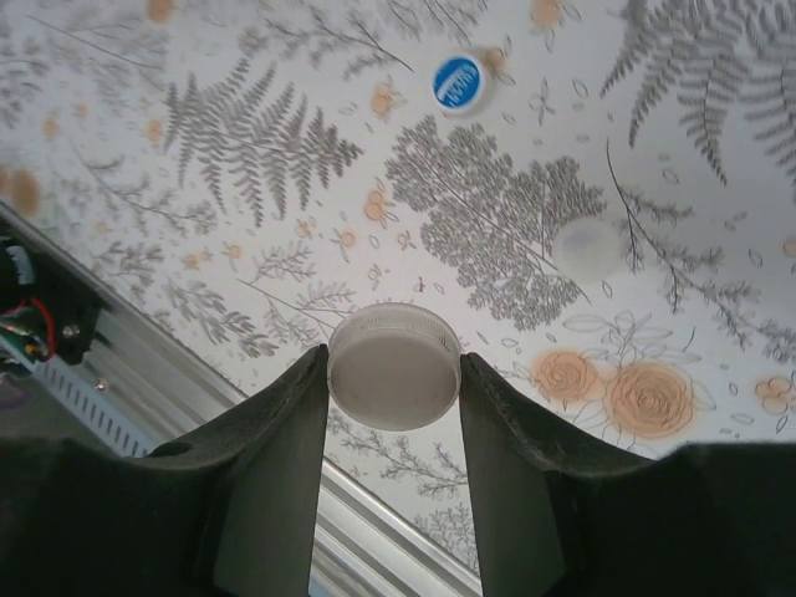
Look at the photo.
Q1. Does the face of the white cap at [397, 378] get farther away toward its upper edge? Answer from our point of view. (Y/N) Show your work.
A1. Normal (right, down, forward): [-0.01, 0.51, -0.86]
Result: N

